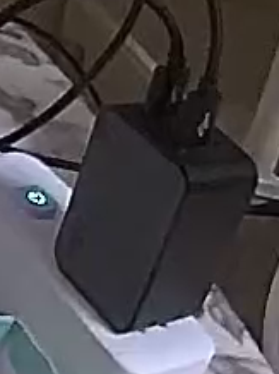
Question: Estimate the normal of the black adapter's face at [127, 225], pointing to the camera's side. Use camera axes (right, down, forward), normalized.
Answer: x=-0.67, y=0.14, z=-0.73

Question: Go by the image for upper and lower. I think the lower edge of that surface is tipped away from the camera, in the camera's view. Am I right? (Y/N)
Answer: Y

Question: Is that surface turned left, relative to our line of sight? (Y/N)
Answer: Y

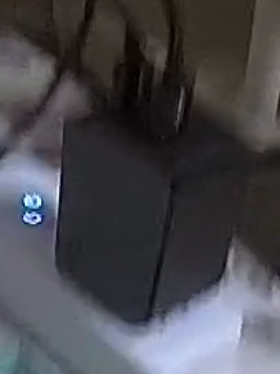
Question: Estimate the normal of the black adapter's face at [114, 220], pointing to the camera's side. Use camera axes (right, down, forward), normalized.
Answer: x=-0.65, y=0.34, z=-0.68

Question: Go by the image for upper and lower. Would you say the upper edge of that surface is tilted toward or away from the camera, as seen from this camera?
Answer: Toward

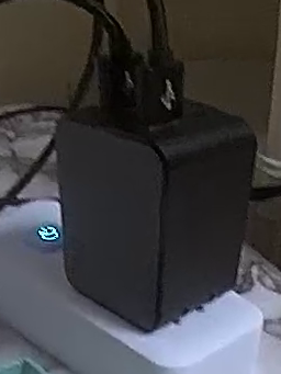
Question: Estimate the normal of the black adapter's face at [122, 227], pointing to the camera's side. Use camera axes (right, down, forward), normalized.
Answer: x=-0.67, y=0.32, z=-0.67

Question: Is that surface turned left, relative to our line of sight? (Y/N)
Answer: Y

